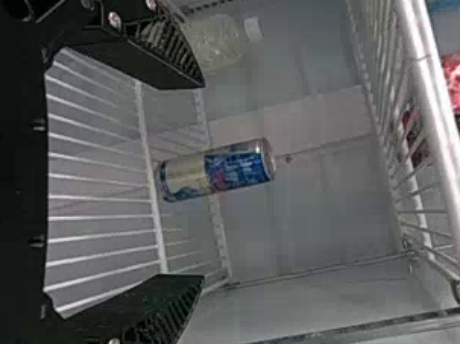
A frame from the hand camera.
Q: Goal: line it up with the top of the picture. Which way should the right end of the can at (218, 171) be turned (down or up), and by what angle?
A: Turn it 14 degrees down.
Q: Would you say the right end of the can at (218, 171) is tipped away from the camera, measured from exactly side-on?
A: No.
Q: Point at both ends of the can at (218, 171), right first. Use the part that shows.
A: (273, 157) and (158, 186)
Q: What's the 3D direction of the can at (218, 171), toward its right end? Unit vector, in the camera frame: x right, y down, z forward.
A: x=0.90, y=-0.24, z=-0.37
